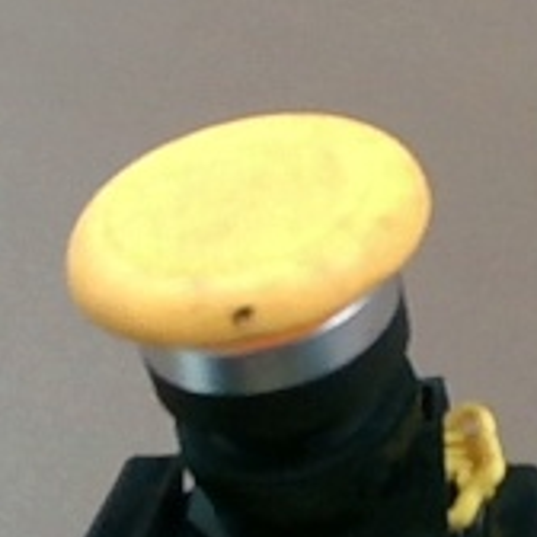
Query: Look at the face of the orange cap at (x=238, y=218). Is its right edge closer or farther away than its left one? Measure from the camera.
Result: Closer.
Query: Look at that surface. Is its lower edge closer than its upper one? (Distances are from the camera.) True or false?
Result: True.
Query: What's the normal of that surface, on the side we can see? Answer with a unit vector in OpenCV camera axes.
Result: x=-0.19, y=-0.76, z=-0.63
